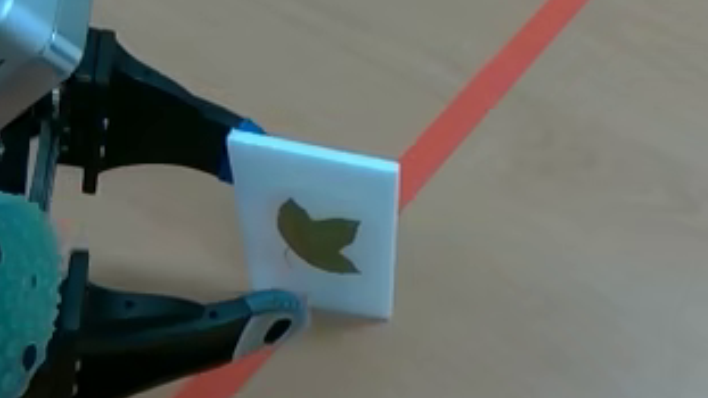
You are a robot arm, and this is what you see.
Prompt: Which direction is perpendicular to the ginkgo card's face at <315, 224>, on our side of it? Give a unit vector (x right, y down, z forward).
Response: (-0.20, 0.71, -0.68)

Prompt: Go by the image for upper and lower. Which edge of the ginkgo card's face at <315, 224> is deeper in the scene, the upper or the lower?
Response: the lower edge

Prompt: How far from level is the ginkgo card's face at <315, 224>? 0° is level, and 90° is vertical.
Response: 86°

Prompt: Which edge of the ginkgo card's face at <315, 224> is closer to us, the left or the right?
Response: the right edge

